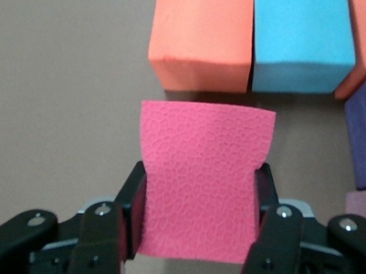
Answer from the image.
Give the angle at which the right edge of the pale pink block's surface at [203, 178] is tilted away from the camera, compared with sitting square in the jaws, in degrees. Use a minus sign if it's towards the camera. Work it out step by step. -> Normal (right, down, forward): [-0.08, -0.15, -0.99]
Line between the fingertips: [0.99, -0.01, -0.12]
Result: 2
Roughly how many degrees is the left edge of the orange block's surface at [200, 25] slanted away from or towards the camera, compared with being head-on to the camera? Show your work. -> Normal (right, down, forward): [-0.12, -0.19, -0.97]
Result: 5° away
